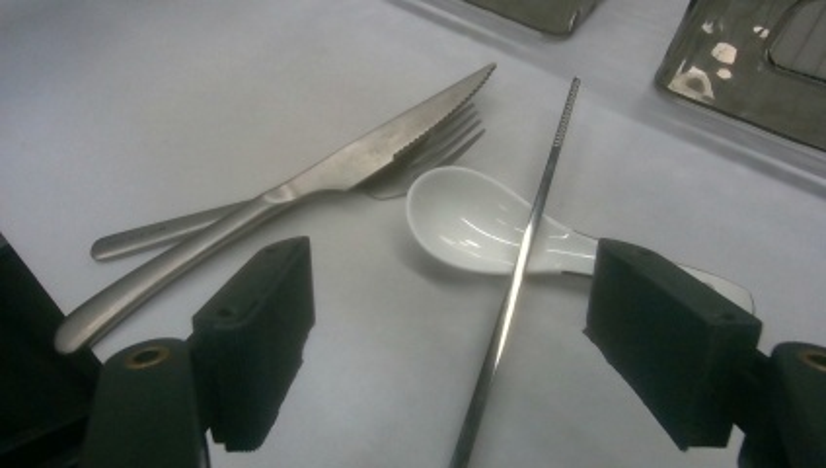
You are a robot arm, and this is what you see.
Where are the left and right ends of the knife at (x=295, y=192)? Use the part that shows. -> (x=45, y=336) and (x=499, y=76)
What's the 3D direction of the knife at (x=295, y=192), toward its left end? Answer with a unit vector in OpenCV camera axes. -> x=-0.85, y=0.51, z=-0.12
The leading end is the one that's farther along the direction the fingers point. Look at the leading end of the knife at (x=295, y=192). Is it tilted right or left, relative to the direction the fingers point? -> Right.
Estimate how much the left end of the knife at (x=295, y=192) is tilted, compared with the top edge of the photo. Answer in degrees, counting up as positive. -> -30
